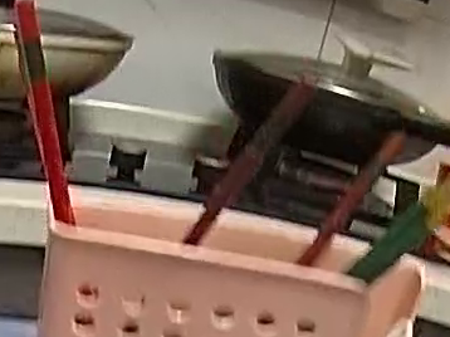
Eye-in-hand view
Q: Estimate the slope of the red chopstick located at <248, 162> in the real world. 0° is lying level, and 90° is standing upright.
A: 70°
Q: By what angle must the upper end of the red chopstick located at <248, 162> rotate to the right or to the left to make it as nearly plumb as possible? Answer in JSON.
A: {"turn": "left", "degrees": 20}
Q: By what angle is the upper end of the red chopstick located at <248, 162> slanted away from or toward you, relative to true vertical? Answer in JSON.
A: {"direction": "toward", "degrees": 1}
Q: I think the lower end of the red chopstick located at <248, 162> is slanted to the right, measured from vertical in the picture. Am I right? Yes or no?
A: no
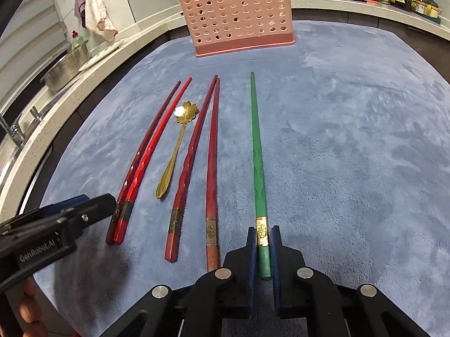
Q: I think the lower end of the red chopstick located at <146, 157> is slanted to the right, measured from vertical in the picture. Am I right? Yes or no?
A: no
